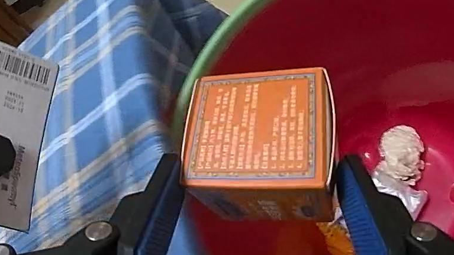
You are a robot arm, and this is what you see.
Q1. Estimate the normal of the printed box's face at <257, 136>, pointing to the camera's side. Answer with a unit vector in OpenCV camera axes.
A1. [-0.31, -0.46, -0.83]

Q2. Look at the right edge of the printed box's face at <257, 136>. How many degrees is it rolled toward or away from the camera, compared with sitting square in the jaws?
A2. 14 deg toward

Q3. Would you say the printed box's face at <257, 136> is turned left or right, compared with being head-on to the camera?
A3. Left

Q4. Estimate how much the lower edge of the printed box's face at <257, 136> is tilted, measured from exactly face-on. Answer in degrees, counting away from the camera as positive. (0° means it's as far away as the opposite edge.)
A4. -27

